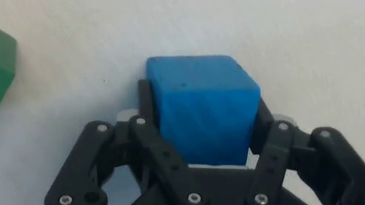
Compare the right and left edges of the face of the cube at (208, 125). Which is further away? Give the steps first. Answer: Normal (right, down, forward): [0.16, 0.38, -0.91]
Result: the right edge
